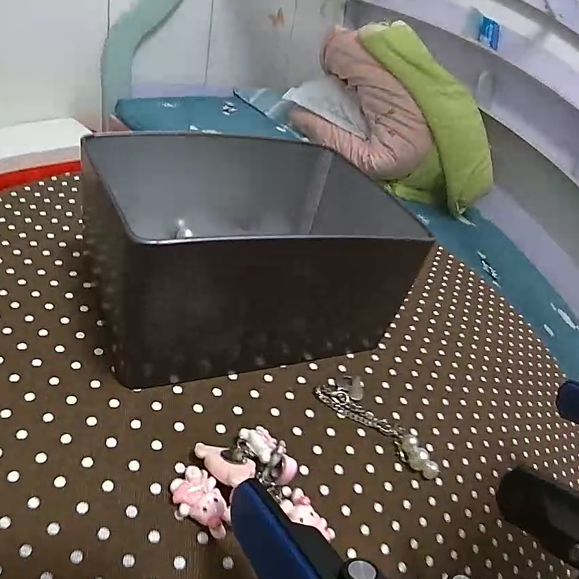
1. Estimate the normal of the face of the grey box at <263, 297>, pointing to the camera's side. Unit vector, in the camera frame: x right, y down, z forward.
x=0.47, y=0.65, z=-0.60
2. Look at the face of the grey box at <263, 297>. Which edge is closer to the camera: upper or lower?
upper
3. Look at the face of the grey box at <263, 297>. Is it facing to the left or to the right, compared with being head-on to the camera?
right
